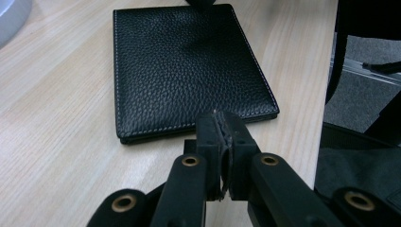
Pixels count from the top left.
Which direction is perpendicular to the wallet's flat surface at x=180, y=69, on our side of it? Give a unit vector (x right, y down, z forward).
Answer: [0.06, -0.49, -0.87]
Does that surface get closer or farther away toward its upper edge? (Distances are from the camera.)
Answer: farther away
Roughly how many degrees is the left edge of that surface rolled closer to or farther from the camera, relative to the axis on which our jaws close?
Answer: 4 degrees closer
